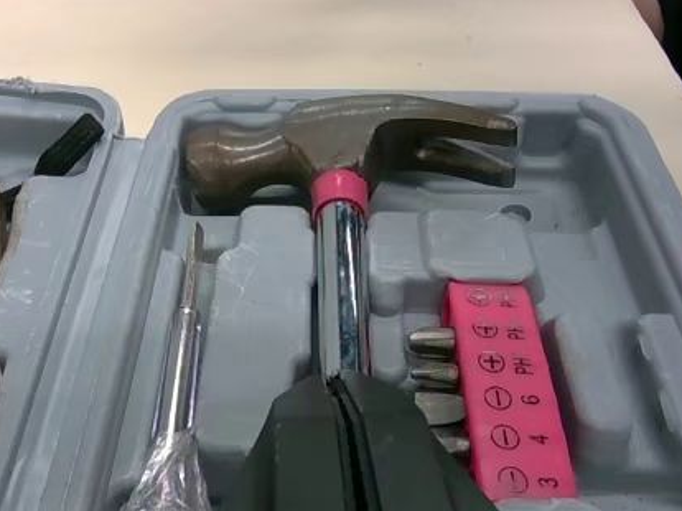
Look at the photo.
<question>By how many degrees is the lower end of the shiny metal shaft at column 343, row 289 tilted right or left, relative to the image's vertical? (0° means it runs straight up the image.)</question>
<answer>Right by 2 degrees.</answer>
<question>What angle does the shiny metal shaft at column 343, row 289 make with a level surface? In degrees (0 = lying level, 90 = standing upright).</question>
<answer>1 degree.</answer>
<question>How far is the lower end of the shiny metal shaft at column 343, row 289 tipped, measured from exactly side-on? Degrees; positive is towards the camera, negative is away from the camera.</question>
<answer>41</answer>
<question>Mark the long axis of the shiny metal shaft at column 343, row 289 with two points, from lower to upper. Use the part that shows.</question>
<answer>column 346, row 377 and column 340, row 200</answer>
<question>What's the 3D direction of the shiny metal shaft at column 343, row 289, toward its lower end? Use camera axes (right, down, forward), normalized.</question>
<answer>[0.03, 0.73, -0.69]</answer>
